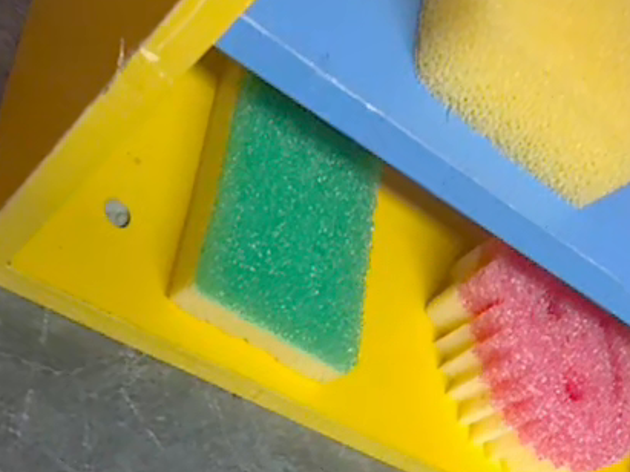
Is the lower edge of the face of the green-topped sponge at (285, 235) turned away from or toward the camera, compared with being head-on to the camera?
Toward.
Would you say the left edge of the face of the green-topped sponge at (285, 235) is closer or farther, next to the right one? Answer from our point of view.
Closer.
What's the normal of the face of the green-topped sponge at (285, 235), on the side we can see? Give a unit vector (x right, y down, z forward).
[0.59, -0.40, -0.70]
